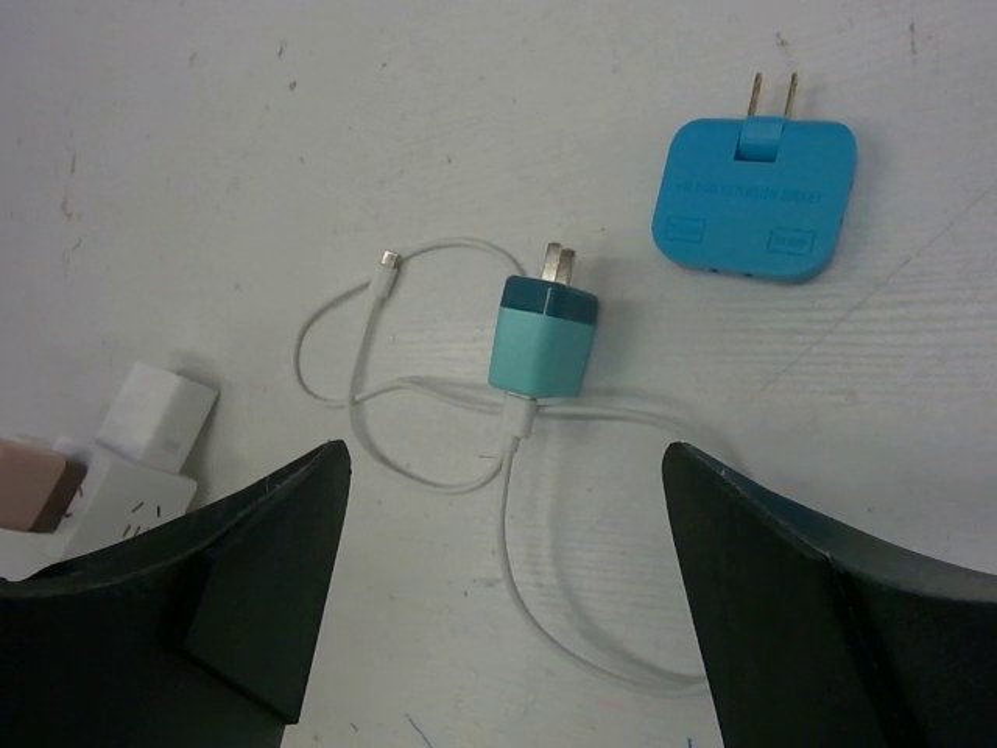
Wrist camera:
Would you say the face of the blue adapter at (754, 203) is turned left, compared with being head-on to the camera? Yes.
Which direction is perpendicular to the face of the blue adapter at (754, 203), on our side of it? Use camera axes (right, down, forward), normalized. x=-0.50, y=-0.06, z=-0.86
